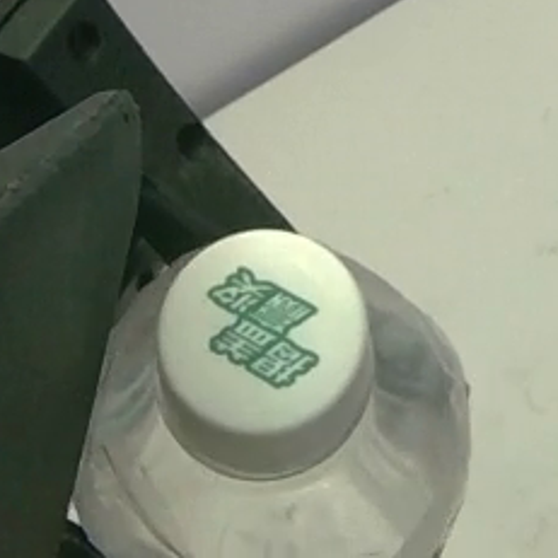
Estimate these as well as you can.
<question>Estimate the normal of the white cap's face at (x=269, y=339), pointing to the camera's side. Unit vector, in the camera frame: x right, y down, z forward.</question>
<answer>(-0.03, -0.35, -0.94)</answer>
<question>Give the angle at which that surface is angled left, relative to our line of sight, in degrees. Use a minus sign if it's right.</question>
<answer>2</answer>
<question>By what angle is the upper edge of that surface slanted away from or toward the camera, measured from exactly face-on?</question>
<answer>18° away from the camera</answer>
